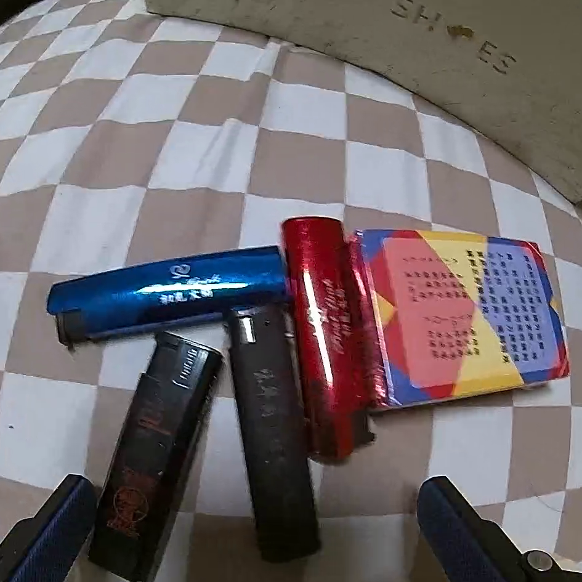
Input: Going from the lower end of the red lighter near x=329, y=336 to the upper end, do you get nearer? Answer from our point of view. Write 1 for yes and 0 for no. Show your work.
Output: Ends: upper x=312, y=215; lower x=342, y=458
Axis, lower to upper (right, down, forward): (-0.10, -0.94, 0.34)
Result: 0
